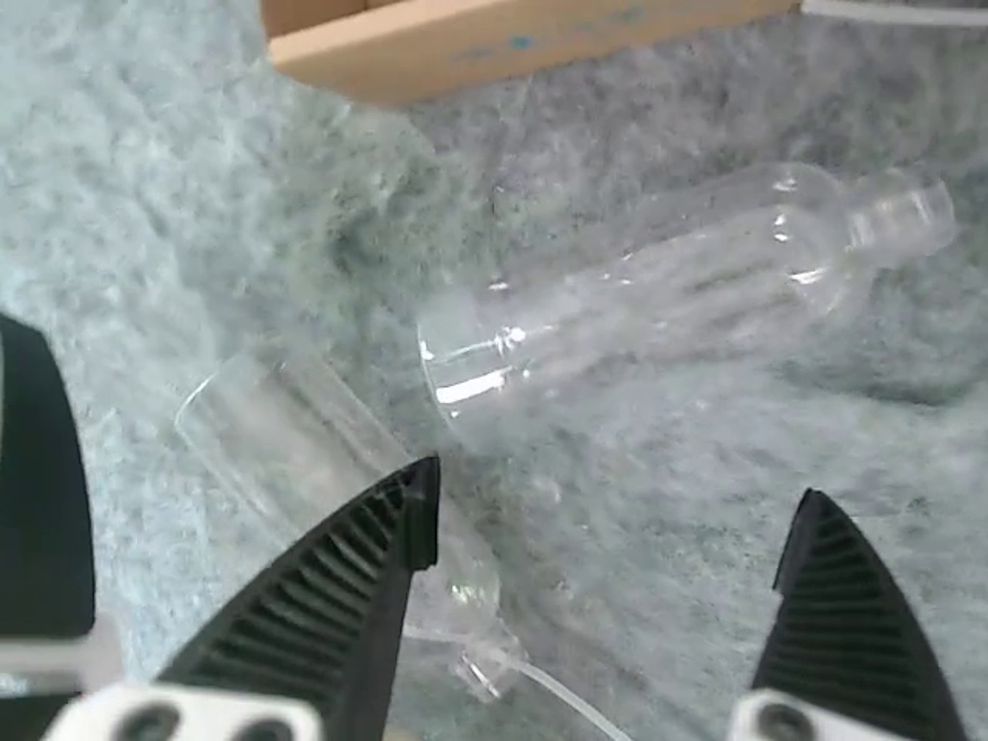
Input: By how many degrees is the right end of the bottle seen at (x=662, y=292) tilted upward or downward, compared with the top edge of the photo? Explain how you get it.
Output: Ends: right (x=945, y=183); left (x=428, y=383)
Result: upward by 21°
